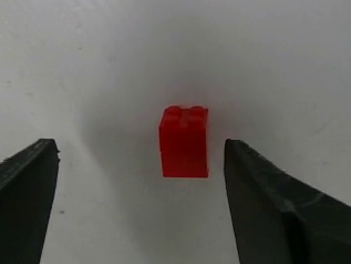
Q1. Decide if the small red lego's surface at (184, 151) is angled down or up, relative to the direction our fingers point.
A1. Up.

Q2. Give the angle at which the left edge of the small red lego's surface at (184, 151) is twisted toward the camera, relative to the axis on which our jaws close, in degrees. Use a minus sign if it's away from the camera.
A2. -11

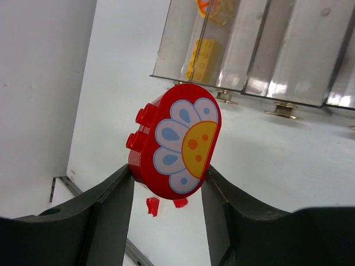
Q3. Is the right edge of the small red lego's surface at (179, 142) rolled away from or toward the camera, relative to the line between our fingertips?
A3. Away.

